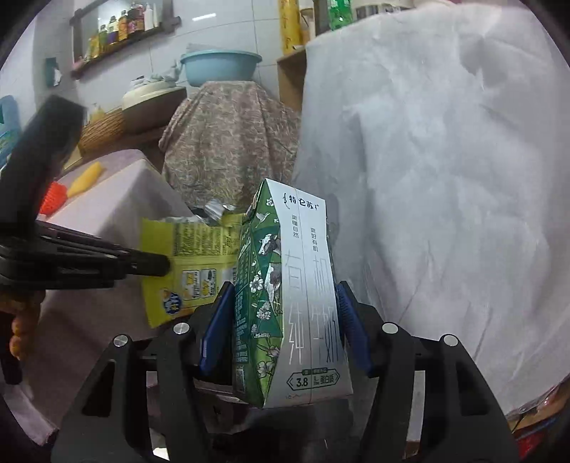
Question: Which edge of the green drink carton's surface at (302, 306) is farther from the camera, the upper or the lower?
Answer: the upper edge

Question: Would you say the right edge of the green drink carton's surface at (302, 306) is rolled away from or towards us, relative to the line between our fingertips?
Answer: away from us

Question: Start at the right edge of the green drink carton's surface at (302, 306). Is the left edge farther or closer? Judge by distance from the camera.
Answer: closer

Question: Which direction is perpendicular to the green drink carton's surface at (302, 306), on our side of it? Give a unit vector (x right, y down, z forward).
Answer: [0.44, -0.51, -0.74]

